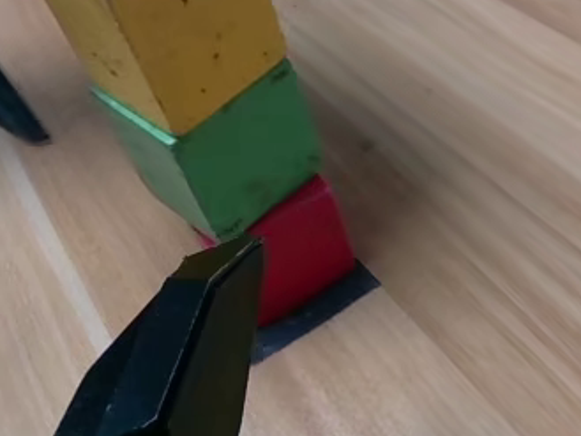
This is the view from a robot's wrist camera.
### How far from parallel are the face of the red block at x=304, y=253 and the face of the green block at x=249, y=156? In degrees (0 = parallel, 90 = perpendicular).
11 degrees

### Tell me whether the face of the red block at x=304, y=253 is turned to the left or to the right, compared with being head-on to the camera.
to the right

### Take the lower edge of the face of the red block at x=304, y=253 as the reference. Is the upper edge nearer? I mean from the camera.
yes

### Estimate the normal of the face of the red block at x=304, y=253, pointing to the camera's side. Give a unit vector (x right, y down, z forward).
(0.45, 0.49, -0.75)

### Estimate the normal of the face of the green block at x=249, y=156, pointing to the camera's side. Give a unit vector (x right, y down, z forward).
(0.60, 0.43, -0.67)

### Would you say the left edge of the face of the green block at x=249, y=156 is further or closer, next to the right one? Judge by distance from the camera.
closer

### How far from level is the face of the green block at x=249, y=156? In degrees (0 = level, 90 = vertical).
88 degrees

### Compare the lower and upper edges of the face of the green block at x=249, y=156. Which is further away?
the lower edge

